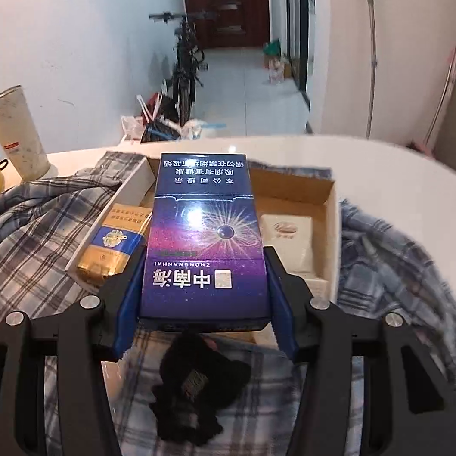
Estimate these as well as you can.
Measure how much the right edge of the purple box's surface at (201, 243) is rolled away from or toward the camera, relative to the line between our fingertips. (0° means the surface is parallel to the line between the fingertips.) 1 degree away from the camera
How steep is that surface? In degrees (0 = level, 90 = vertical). 8 degrees
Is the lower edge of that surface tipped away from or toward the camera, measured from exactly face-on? toward the camera
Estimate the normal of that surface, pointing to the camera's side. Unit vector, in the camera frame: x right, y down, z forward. x=0.10, y=-0.58, z=-0.81
